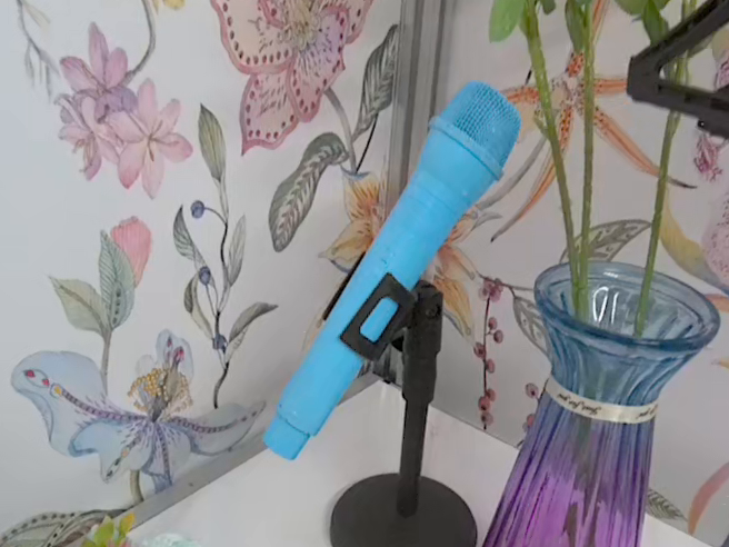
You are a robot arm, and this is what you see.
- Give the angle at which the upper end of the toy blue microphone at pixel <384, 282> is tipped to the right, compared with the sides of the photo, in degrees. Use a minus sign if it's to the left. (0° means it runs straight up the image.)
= 32
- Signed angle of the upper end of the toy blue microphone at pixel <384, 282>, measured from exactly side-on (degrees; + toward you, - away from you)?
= 3
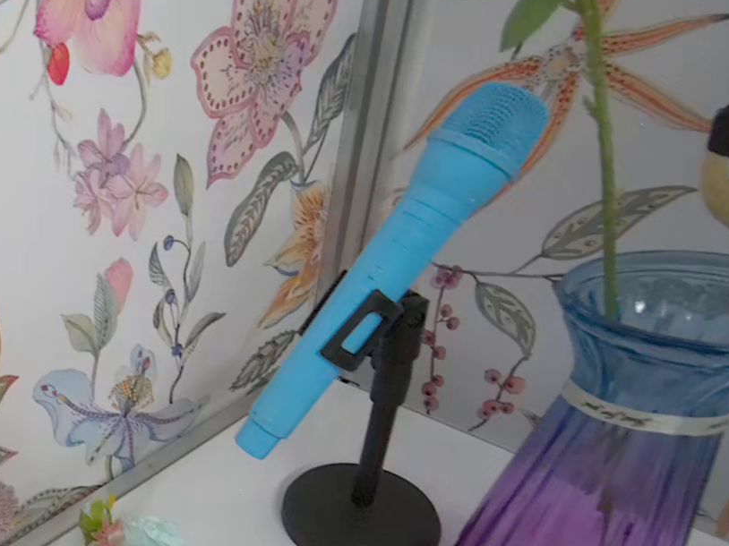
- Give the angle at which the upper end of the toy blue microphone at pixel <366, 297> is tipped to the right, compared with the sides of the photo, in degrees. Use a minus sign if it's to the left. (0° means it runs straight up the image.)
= 37
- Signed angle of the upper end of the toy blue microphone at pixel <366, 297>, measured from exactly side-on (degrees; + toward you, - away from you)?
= 2
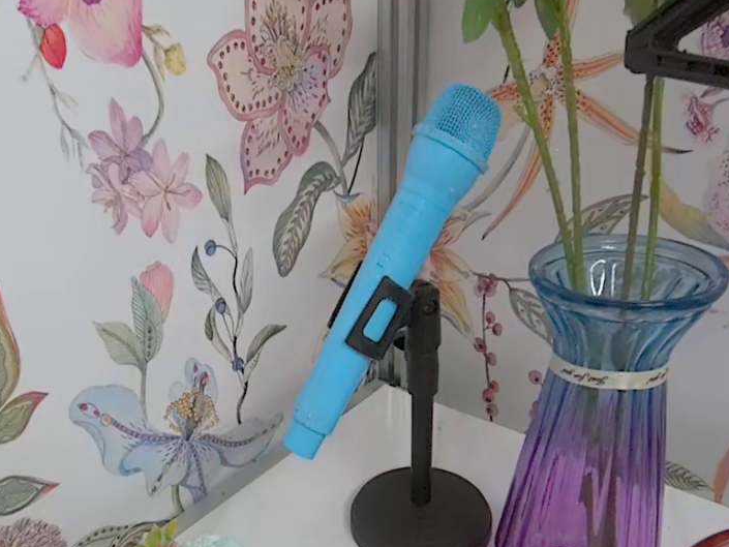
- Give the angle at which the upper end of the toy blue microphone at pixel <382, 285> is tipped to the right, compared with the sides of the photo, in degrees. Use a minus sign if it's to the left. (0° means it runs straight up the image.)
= 27
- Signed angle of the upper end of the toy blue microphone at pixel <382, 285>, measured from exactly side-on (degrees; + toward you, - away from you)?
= 1
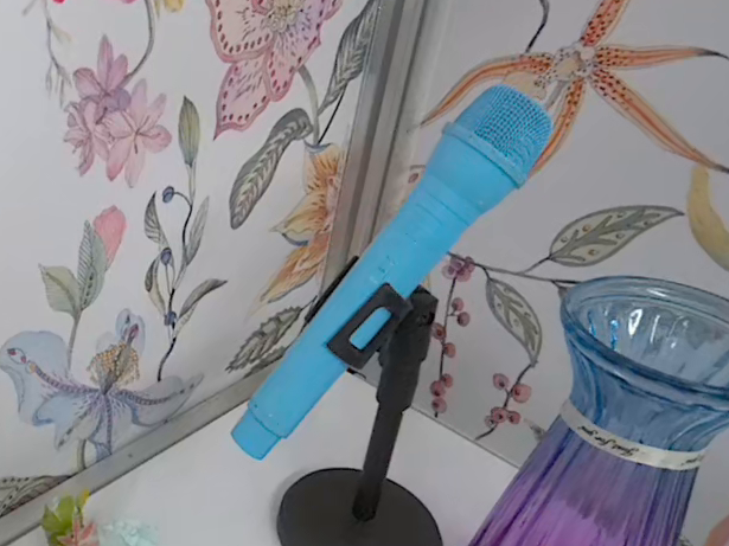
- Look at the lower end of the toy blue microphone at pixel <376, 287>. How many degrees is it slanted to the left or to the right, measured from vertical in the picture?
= Left by 39°.
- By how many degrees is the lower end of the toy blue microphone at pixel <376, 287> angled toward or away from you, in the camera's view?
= Away by 3°.
